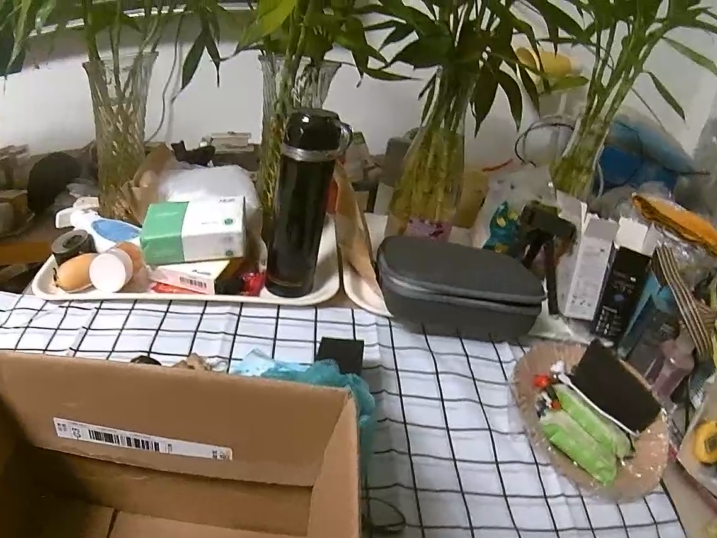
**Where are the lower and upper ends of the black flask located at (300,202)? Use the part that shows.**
(288,297) and (316,108)

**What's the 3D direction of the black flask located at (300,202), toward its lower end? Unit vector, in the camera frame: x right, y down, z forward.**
[-0.18, 0.85, 0.50]

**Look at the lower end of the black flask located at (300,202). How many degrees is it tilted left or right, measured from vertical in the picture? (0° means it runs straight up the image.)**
8 degrees left

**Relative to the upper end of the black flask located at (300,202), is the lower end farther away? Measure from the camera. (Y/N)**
Y

